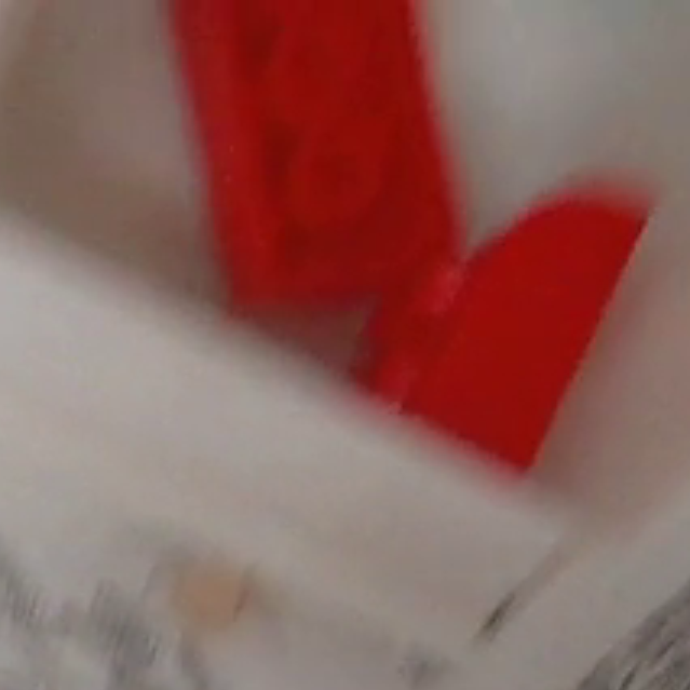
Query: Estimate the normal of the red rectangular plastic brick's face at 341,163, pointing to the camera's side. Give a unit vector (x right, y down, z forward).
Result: [0.29, -0.27, -0.92]
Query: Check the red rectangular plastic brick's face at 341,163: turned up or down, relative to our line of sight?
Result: Up
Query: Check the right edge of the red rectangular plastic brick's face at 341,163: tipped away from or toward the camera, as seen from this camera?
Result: Away from the camera
